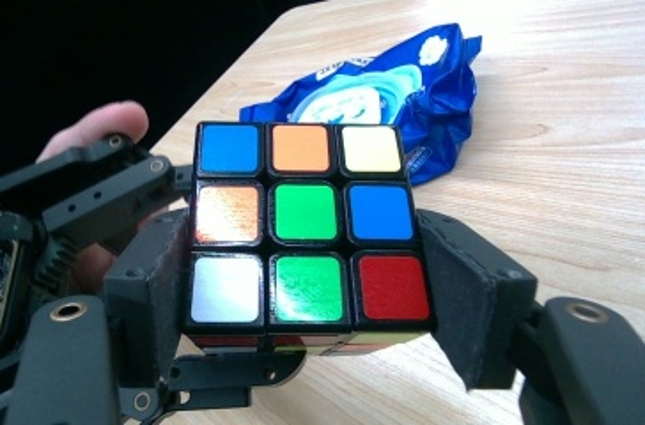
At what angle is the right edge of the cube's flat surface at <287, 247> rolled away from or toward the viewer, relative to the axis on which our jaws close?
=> away from the viewer by 3°
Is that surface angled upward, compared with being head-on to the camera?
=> yes
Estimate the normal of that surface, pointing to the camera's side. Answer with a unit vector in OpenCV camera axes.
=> [0.18, -0.43, -0.88]
